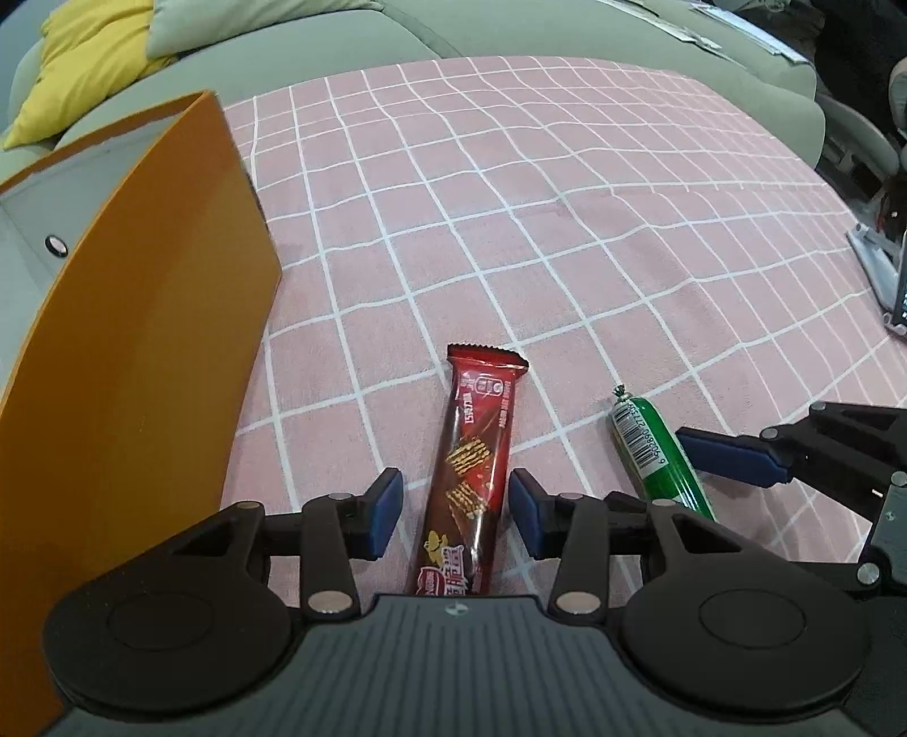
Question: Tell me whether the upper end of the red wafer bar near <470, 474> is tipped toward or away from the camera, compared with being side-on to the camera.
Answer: away

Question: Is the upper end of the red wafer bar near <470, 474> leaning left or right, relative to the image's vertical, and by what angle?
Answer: right by 10°

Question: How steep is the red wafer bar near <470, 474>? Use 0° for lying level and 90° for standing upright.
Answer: 0°

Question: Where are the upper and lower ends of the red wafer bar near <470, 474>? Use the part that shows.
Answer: <491, 346> and <447, 601>

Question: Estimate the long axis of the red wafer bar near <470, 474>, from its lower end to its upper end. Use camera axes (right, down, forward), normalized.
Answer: (0.18, -0.85, 0.49)

